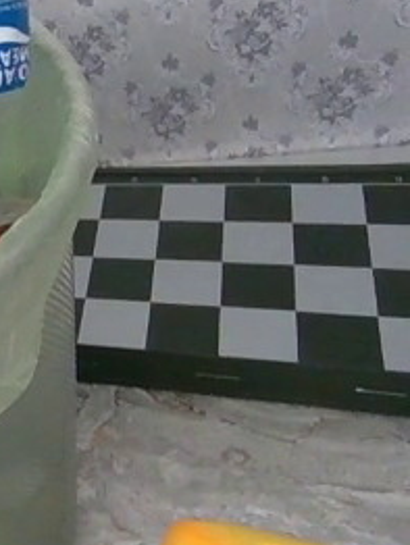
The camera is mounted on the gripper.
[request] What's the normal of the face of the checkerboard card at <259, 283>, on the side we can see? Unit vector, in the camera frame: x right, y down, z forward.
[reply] [0.03, -0.70, -0.71]
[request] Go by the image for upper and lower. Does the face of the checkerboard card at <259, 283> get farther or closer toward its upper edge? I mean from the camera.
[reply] farther
